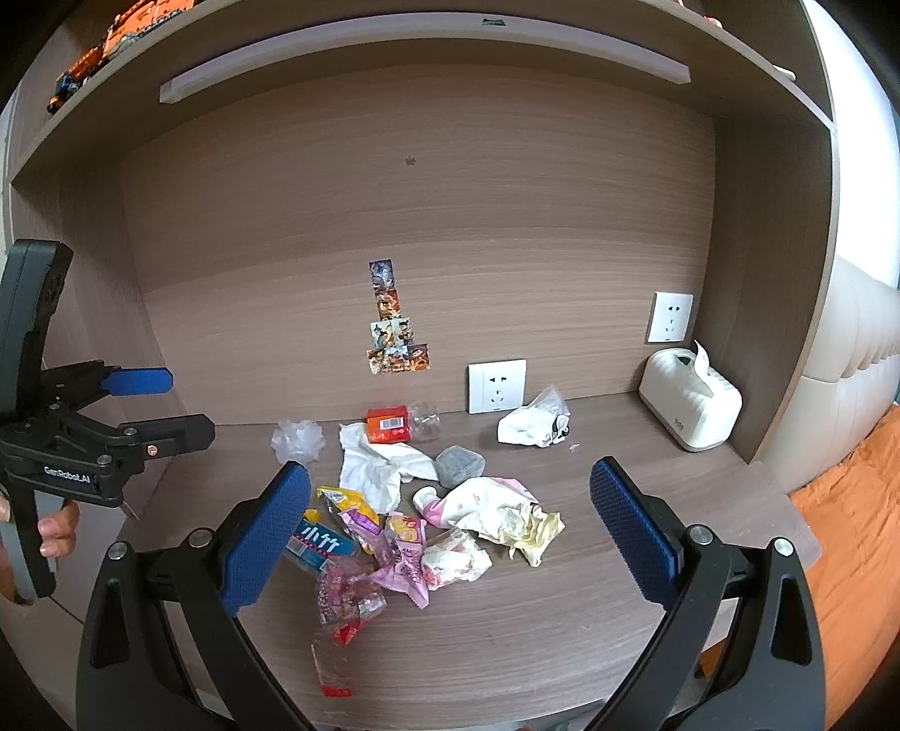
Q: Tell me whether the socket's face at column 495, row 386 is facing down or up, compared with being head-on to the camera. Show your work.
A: Normal (right, down, forward): x=0.11, y=0.47, z=-0.87
Result: down
